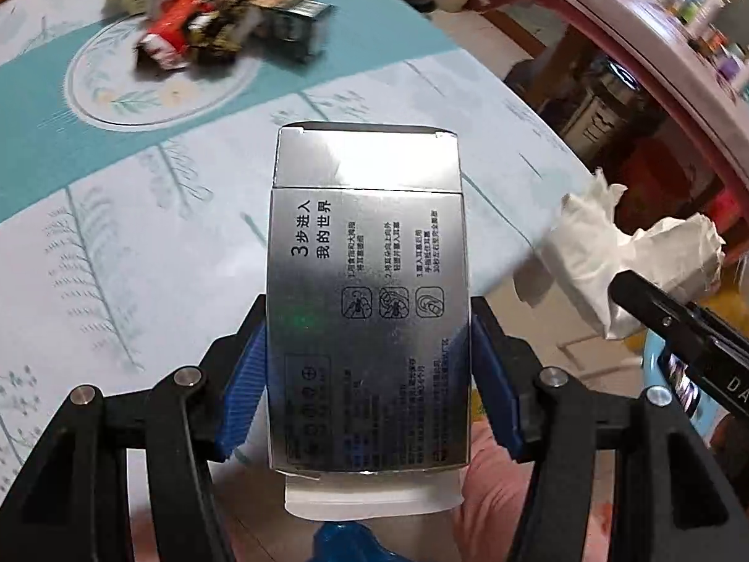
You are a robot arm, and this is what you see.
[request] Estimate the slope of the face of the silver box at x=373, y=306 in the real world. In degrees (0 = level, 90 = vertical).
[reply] 21°.
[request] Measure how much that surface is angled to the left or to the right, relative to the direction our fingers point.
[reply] To the right by 5°.
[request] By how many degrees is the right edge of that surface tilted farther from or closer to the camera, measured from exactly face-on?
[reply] Farther from the camera by 5°.
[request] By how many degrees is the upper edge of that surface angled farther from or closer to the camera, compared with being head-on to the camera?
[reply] 0°.
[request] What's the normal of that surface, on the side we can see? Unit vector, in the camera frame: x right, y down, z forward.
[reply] [0.08, -0.07, -0.99]
